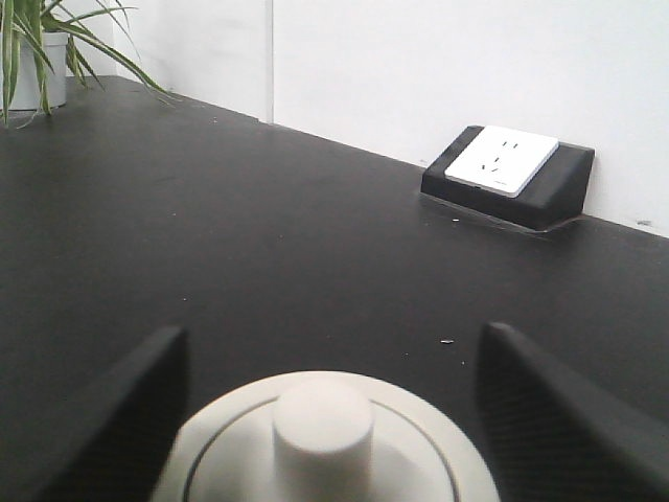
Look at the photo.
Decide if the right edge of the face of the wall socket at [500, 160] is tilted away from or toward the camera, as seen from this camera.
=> toward the camera
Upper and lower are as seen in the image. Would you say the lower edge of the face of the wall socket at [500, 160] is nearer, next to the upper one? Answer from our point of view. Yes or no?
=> yes
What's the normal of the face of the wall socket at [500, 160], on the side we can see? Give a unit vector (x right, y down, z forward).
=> [-0.36, -0.64, -0.68]
